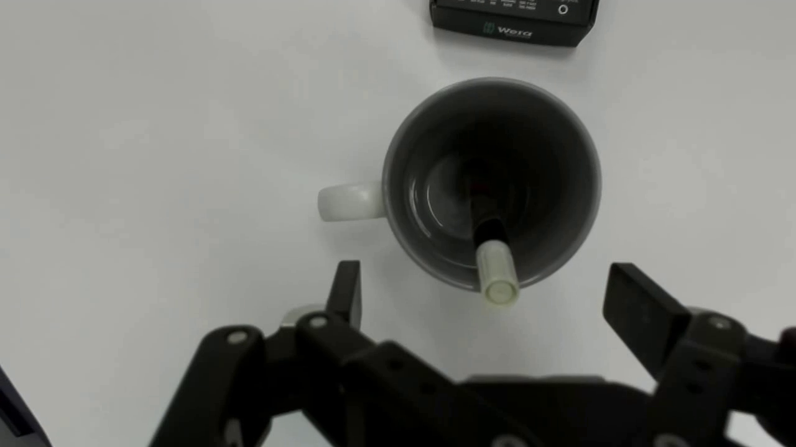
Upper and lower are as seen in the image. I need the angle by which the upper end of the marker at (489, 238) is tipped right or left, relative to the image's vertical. 11° left.
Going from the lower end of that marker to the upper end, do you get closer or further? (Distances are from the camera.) Further.
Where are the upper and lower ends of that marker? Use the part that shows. (476, 172) and (502, 306)
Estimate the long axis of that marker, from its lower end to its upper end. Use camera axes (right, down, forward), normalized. x=0.08, y=-0.46, z=0.88
